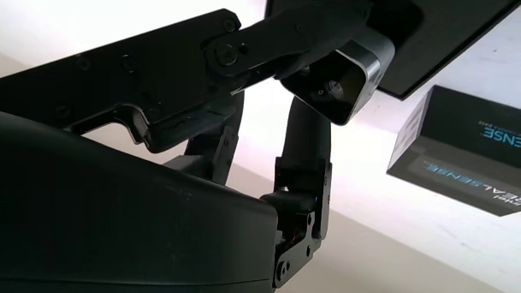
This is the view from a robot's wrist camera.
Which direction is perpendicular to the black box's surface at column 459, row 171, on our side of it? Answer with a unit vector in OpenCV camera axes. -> x=-0.42, y=0.86, z=-0.28
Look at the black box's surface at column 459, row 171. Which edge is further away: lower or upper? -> The lower edge.
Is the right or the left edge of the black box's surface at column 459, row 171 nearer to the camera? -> The right edge.
